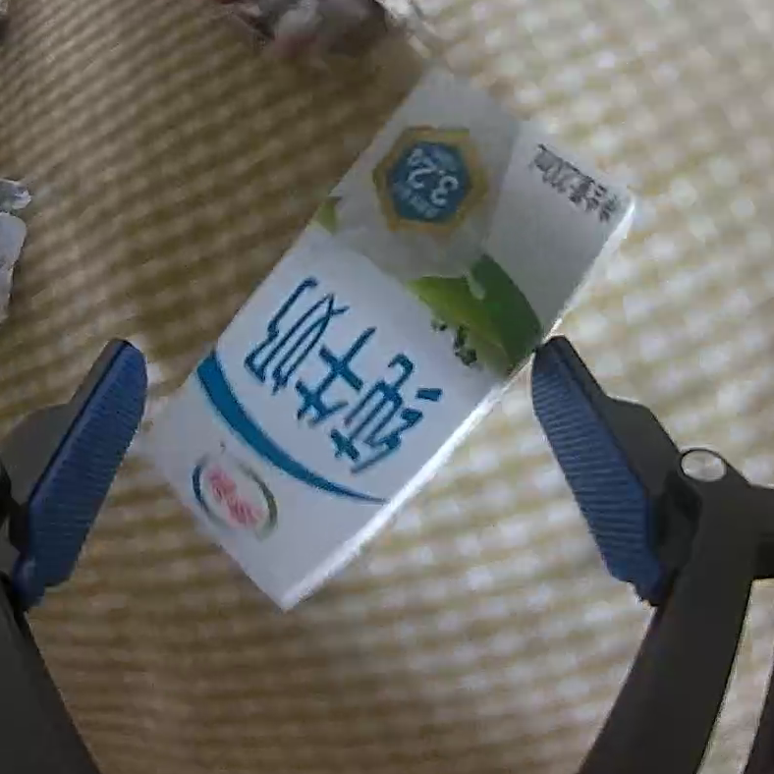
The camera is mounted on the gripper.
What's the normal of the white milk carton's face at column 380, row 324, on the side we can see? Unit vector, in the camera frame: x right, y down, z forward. x=-0.32, y=0.01, z=-0.95
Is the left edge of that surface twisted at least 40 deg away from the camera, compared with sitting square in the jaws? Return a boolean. false
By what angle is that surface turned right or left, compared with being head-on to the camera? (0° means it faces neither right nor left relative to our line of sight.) left by 20 deg
